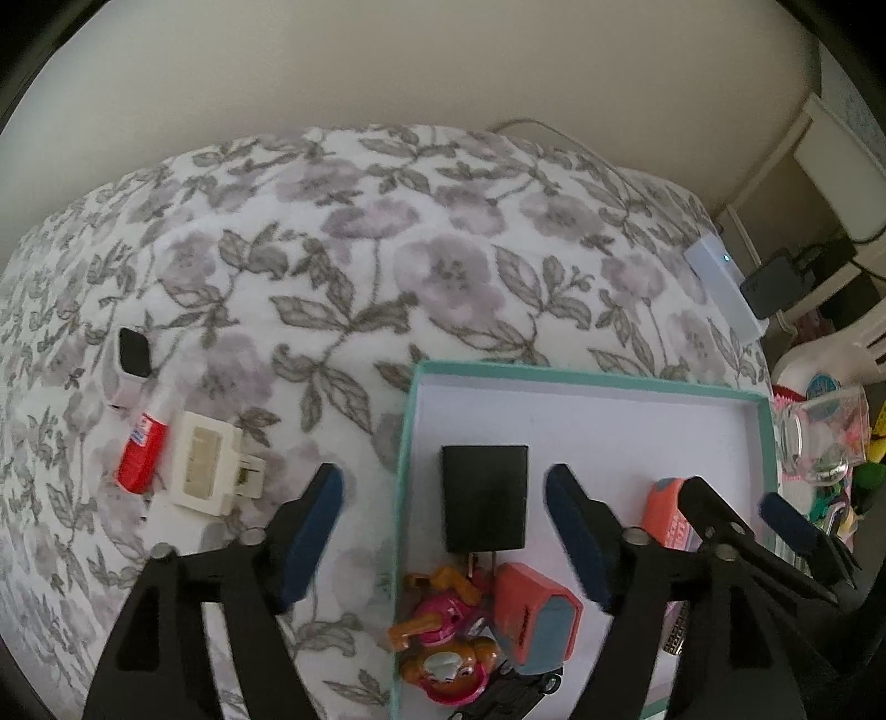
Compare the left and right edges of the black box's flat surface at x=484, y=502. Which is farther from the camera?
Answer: The right edge.
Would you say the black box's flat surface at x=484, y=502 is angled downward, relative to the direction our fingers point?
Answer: No.
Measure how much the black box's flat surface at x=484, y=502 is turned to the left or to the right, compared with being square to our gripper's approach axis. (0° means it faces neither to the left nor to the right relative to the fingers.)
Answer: To the right by 6°.
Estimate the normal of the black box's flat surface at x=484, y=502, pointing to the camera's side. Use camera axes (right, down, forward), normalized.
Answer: (0.11, -0.32, -0.94)
